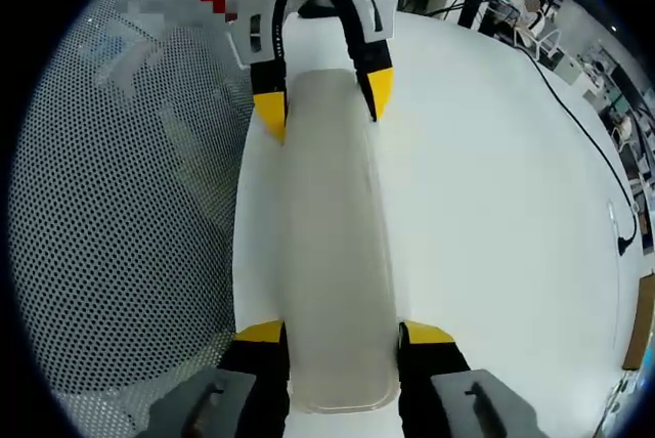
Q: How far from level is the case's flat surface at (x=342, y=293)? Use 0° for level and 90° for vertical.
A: 2°
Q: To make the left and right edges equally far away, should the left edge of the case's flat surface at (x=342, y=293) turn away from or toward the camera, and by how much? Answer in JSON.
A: {"turn": "toward", "degrees": 1}
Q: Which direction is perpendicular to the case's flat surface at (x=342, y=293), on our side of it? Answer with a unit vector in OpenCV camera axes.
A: [-0.09, -0.34, -0.94]
